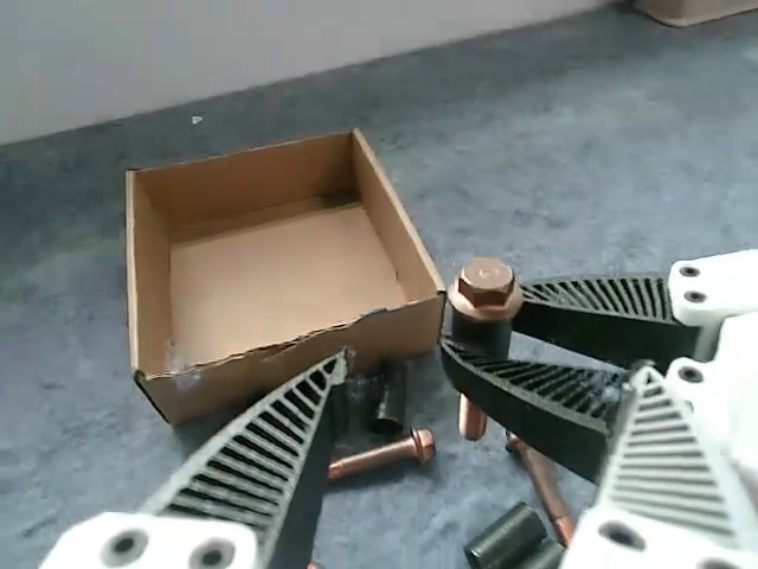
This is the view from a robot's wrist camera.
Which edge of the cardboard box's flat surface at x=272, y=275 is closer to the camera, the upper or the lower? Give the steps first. Normal (right, down, forward): [-0.01, -0.63, -0.78]
Result: Lower
